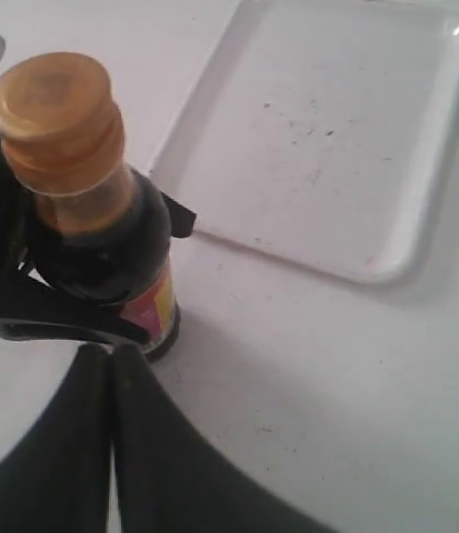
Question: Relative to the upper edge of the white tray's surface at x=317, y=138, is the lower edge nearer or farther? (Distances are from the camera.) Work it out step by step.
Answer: Normal (right, down, forward): x=0.05, y=-0.45, z=-0.89
Result: nearer

